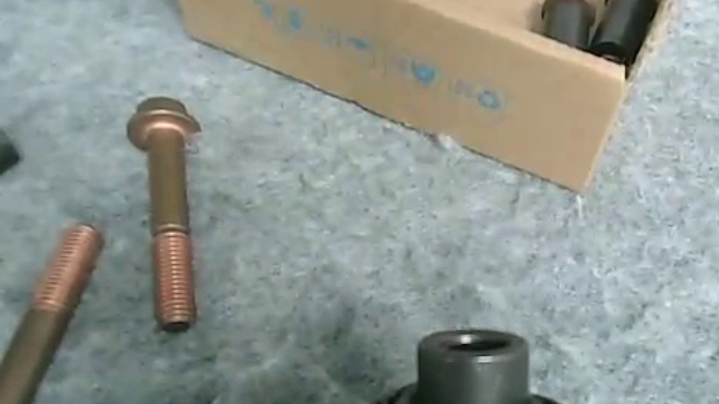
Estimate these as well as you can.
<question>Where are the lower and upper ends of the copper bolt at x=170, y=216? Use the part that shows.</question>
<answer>x=179, y=331 and x=160, y=98</answer>
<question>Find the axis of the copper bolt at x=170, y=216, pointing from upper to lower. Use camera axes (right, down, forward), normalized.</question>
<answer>(0.17, 0.82, -0.55)</answer>
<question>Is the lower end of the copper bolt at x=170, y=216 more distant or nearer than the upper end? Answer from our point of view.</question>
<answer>nearer</answer>
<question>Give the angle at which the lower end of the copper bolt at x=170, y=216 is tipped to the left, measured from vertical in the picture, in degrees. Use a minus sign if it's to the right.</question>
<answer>-5</answer>
